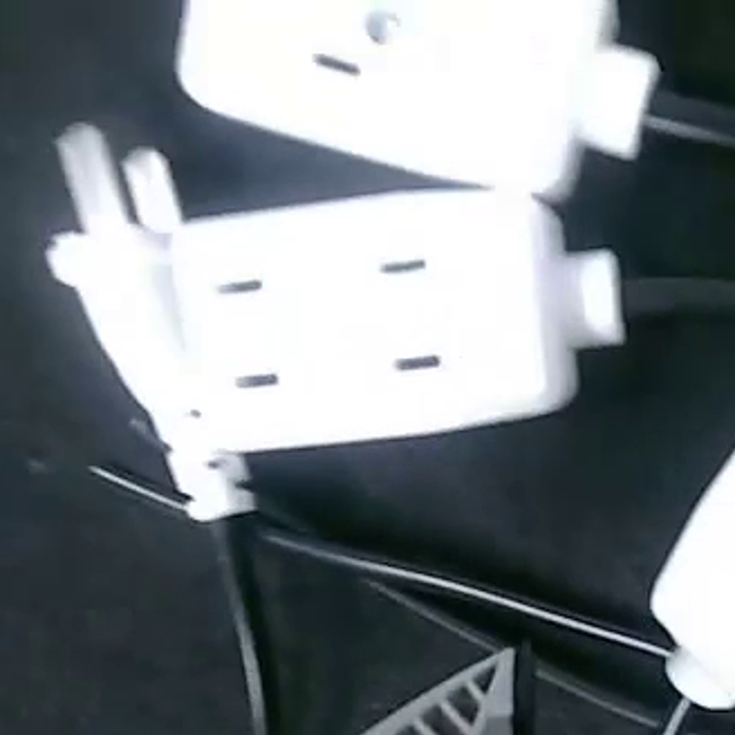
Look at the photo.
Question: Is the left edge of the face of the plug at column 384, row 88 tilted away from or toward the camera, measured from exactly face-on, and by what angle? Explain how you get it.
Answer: Normal (right, down, forward): [-0.31, 0.16, -0.94]
Result: away by 17°

